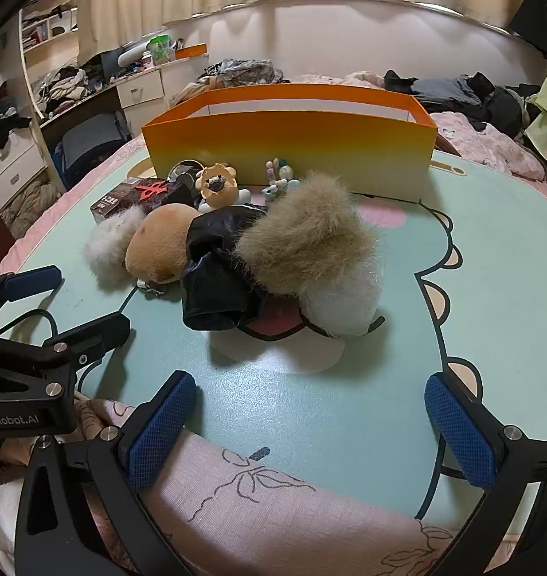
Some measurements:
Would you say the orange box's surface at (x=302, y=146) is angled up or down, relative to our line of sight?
down
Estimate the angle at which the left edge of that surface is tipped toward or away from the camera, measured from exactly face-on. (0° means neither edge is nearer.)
11 deg away from the camera
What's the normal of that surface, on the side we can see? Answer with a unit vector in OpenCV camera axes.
[-0.23, 0.80, -0.55]
